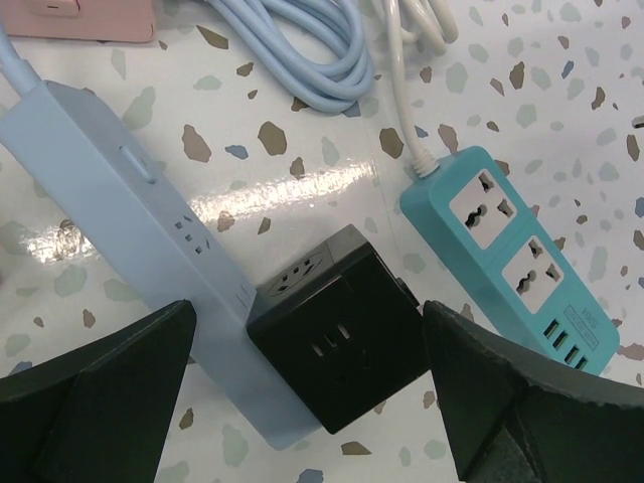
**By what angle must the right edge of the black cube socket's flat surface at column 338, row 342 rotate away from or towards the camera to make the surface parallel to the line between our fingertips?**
Turn it 3 degrees towards the camera.

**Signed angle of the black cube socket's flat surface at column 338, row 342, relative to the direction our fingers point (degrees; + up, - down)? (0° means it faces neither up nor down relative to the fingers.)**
36

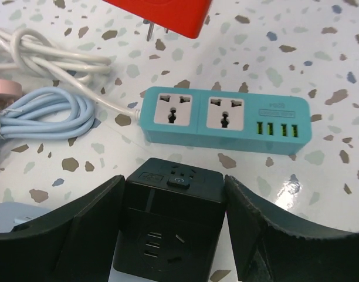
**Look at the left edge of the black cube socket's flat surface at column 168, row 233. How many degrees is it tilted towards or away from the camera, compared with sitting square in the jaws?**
7 degrees away.

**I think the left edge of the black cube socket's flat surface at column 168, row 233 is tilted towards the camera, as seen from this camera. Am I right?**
No.

